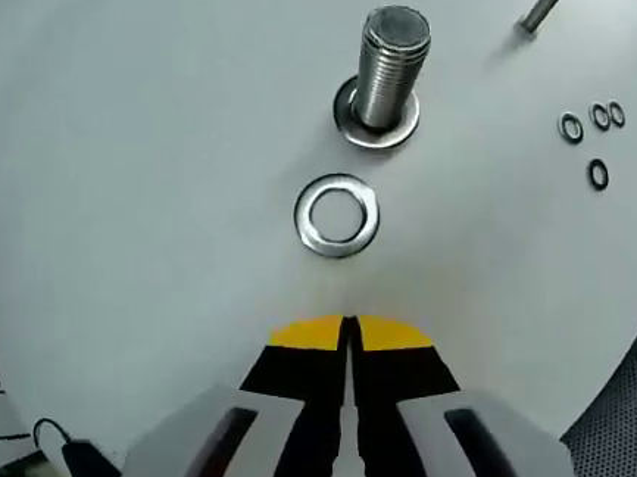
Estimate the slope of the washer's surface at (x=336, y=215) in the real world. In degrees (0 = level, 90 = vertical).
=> 0°
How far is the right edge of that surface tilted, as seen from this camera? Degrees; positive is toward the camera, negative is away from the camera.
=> 1
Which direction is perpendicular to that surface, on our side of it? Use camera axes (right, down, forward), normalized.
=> x=-0.07, y=-0.03, z=-1.00
